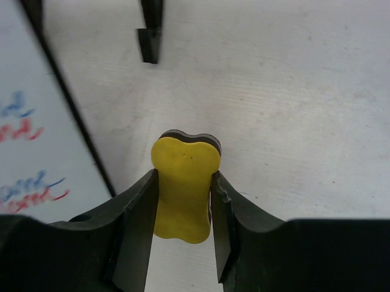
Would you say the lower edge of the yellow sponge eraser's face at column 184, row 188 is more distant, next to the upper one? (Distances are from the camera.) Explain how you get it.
Normal (right, down, forward): [-0.11, 0.31, -0.94]
Result: Yes.
